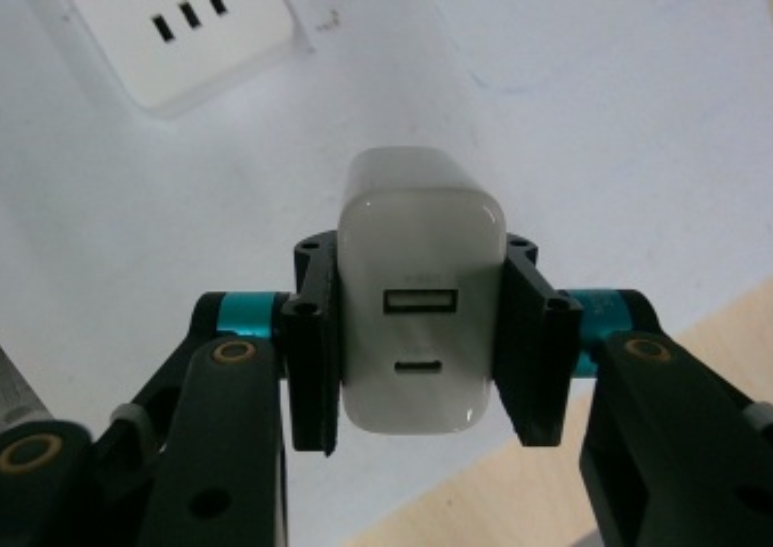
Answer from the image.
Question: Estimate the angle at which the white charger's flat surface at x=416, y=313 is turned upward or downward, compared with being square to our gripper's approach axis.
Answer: 1° down

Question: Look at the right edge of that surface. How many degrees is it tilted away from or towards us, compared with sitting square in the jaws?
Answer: 1° away

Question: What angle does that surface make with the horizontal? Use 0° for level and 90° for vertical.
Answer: 14°

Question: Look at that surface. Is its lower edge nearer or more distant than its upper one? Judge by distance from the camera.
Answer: more distant

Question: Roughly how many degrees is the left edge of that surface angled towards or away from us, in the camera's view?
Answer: 7° towards

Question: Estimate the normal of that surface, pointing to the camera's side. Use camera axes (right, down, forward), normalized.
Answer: [0.06, 0.33, -0.94]

